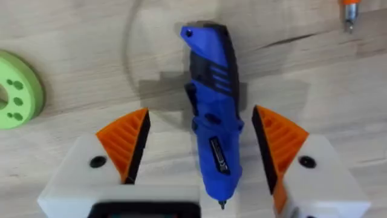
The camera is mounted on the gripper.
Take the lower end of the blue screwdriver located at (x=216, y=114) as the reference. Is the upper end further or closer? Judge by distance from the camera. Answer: closer
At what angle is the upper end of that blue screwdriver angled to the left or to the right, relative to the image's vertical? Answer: 4 degrees left
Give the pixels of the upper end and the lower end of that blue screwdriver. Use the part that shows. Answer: (x=210, y=23) and (x=222, y=209)
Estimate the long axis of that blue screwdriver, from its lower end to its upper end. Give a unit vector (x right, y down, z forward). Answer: (-0.09, -0.94, -0.34)
